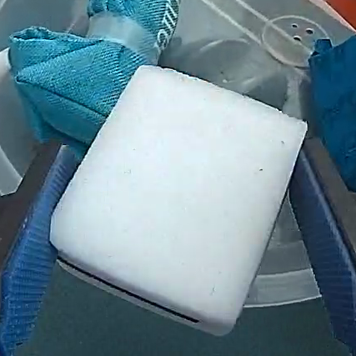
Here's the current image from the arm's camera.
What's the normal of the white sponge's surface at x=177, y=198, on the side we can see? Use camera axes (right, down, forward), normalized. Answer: [0.08, -0.42, -0.90]
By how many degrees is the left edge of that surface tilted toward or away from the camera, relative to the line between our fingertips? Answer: Toward by 4 degrees
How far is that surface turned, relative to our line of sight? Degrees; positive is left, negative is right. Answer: -5
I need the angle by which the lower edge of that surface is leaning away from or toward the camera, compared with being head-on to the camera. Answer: Toward by 23 degrees
